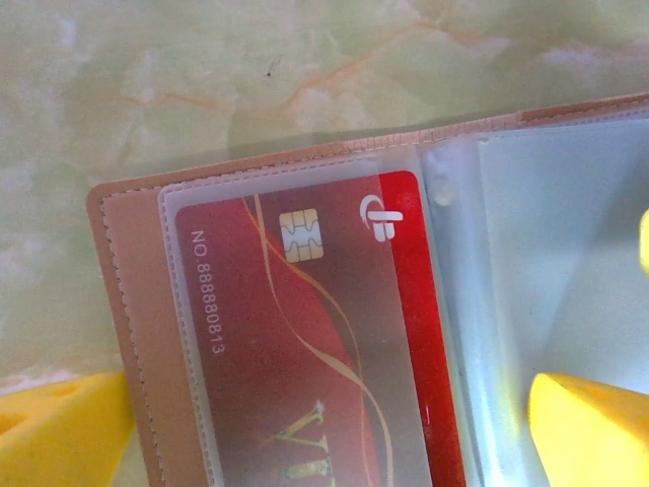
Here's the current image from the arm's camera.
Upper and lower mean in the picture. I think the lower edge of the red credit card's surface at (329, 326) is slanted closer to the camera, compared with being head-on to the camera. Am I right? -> no
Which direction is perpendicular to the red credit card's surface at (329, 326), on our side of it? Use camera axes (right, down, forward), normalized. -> [0.05, 0.07, -1.00]
